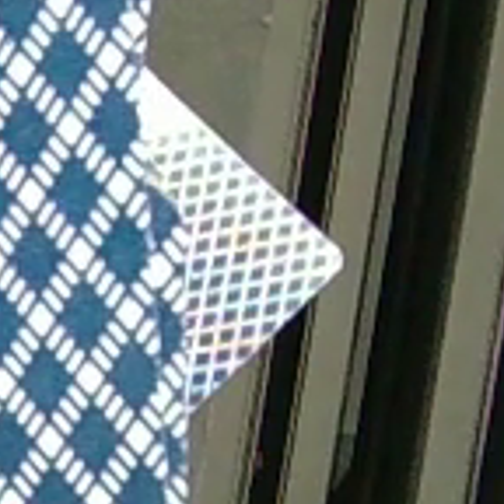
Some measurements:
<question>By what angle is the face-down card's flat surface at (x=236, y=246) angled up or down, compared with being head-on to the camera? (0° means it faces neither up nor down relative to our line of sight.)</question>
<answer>Up by 3°</answer>
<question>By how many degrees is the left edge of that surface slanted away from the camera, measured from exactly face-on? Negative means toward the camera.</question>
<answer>-16</answer>
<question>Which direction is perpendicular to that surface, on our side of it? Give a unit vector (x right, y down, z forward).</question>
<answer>[0.29, -0.04, -0.96]</answer>
